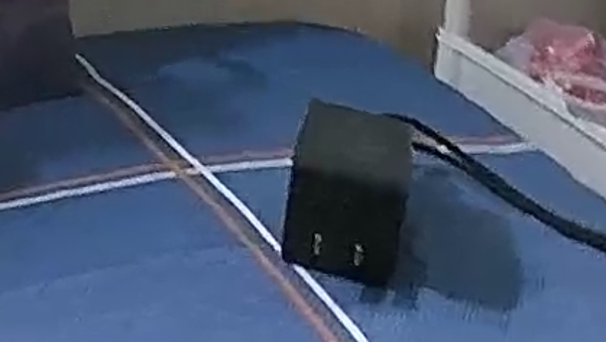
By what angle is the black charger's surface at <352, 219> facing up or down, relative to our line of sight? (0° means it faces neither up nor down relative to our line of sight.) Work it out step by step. Normal (right, down, forward): [-0.07, 0.37, -0.93]
Result: down by 25 deg
